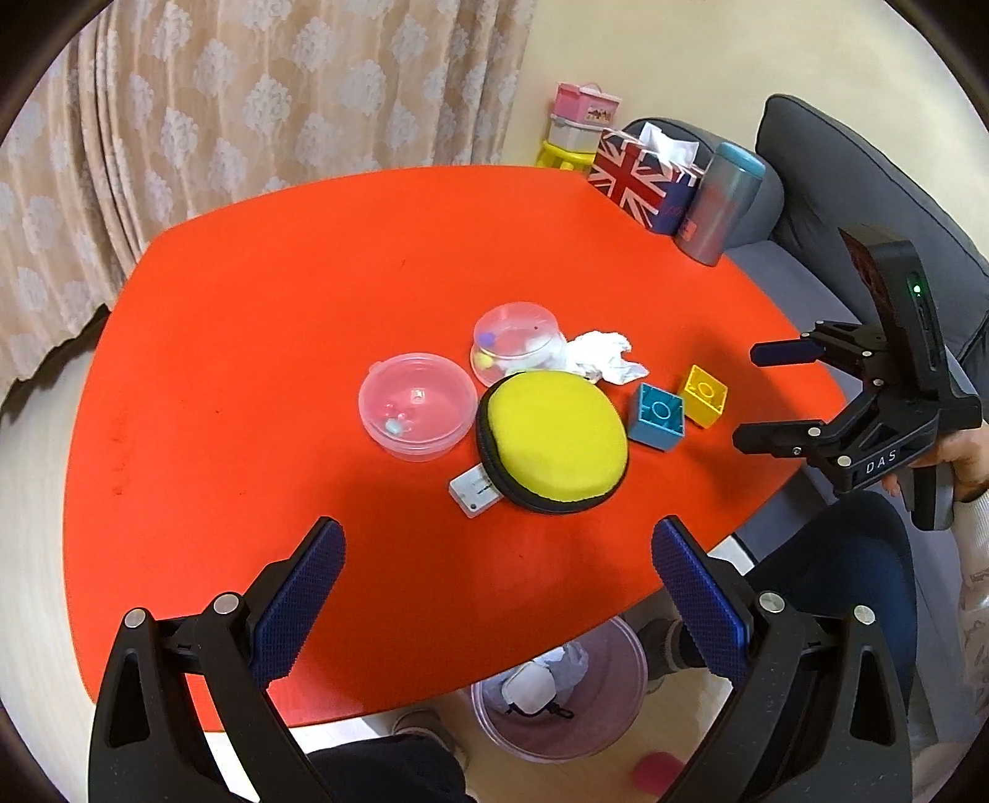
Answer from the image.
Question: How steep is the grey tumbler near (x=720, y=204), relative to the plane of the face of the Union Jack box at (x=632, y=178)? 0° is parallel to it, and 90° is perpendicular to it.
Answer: 1 deg.

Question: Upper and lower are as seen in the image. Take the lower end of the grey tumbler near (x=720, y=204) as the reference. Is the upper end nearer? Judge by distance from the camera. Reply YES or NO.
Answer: YES

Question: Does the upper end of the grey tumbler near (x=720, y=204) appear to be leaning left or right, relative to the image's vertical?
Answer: Right.

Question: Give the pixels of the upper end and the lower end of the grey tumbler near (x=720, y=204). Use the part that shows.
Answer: (x=745, y=150) and (x=692, y=258)

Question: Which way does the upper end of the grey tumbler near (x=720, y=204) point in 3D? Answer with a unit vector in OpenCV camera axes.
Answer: x=0.16, y=-0.60, z=-0.78

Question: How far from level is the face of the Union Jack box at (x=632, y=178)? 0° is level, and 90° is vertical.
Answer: 89 deg.

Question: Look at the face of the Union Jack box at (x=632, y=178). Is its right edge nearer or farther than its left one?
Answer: Nearer.

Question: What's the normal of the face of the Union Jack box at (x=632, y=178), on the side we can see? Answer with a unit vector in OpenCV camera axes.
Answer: x=-0.93, y=0.21, z=-0.31

